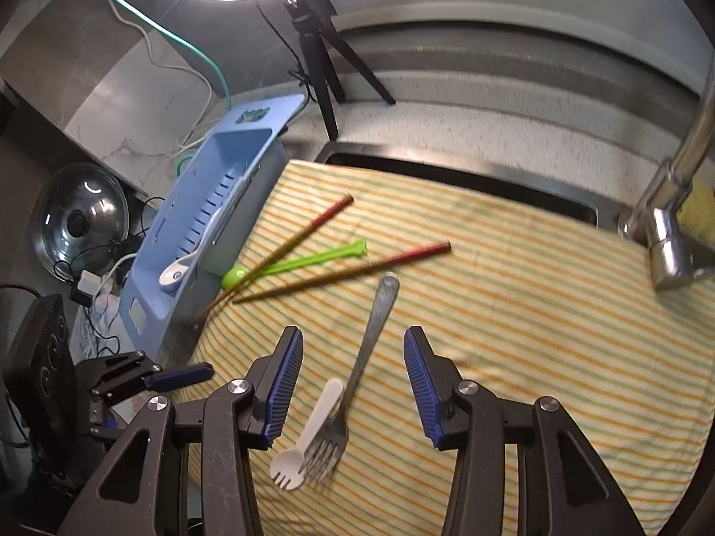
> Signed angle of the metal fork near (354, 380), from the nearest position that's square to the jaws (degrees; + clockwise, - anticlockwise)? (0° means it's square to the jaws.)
23
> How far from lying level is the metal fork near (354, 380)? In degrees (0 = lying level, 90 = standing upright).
1 deg.
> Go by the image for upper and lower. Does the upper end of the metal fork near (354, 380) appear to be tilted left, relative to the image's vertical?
No.
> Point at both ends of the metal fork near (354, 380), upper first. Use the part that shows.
(393, 273) and (311, 483)
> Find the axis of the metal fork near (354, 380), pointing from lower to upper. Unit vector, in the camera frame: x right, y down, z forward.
[0.34, -0.90, 0.25]
